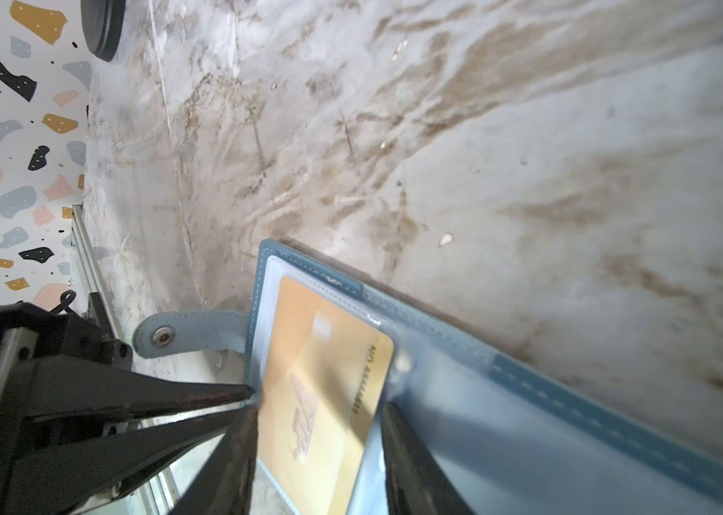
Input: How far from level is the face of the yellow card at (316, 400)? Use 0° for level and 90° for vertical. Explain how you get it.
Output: Normal (right, down, forward): (-0.53, 0.03, -0.85)
Up: (-0.56, 0.04, -0.83)
Result: 2°.
